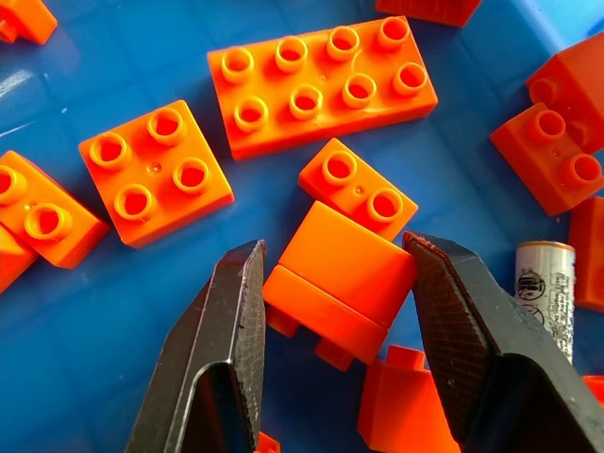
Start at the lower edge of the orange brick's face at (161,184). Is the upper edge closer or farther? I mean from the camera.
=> Farther.
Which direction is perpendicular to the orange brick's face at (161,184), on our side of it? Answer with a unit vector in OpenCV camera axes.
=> [0.06, -0.17, -0.98]
